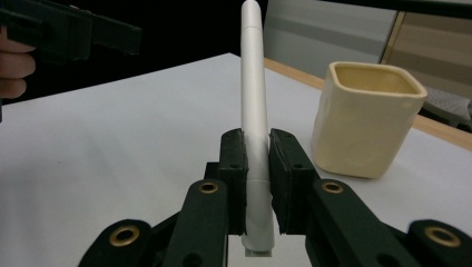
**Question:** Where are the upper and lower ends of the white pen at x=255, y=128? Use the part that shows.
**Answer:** x=248, y=0 and x=262, y=255

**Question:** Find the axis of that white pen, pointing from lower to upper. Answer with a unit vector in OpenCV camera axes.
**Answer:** [-0.01, -0.90, 0.43]

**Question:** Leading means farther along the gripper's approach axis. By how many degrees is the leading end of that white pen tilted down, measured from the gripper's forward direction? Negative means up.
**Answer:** -47

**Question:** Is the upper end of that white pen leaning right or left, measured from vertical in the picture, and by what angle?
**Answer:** left by 3 degrees

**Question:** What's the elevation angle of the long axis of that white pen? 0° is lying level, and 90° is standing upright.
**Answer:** 29 degrees

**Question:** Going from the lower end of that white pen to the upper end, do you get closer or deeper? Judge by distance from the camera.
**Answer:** deeper

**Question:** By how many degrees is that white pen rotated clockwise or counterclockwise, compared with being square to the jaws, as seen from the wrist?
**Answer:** counterclockwise by 1 degree

